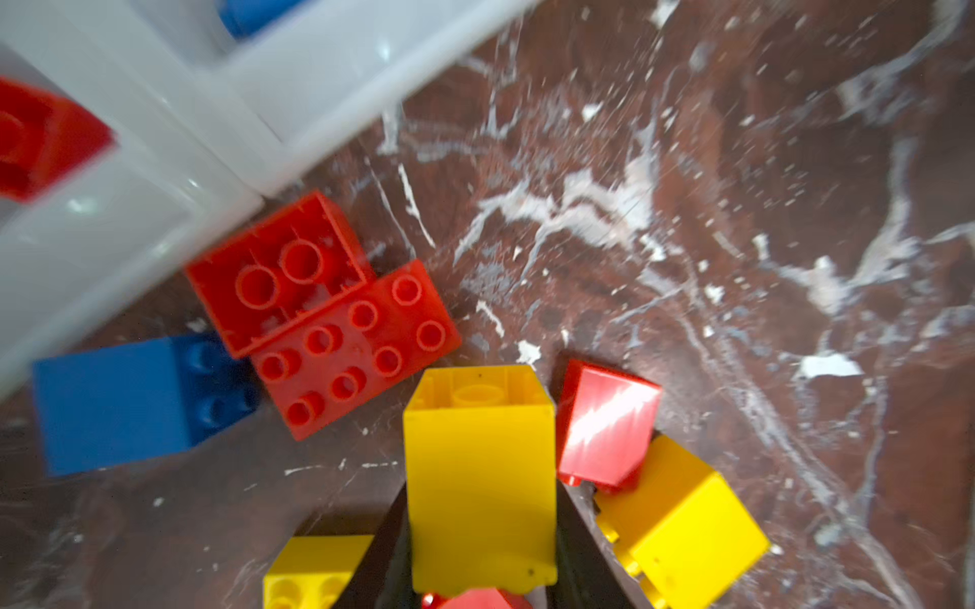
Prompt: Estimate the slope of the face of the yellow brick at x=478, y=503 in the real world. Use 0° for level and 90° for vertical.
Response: 4 deg.

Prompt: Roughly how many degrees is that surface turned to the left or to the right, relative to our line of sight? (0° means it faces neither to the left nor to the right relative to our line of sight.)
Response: 0 deg.

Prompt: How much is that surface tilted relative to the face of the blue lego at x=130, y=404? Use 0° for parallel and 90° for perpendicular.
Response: 3 deg.

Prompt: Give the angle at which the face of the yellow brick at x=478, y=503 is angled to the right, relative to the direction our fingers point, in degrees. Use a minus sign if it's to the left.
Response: 1

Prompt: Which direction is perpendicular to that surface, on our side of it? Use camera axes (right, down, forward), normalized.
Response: [0.03, 0.07, -1.00]

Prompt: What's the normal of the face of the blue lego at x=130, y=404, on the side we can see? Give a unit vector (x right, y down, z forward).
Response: [0.07, 0.04, -1.00]

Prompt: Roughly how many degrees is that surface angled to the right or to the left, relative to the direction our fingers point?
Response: To the right by 4 deg.

